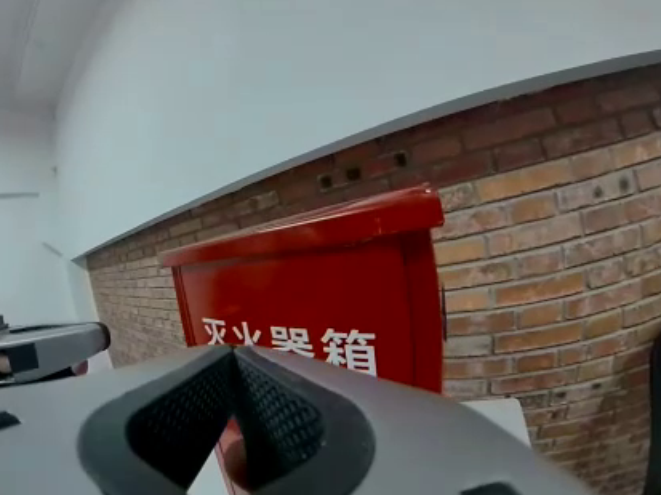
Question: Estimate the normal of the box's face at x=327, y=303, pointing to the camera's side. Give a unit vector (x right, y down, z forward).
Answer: x=-0.34, y=0.20, z=-0.92

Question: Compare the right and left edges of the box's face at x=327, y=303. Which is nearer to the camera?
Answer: right

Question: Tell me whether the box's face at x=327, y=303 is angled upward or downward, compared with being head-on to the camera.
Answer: down

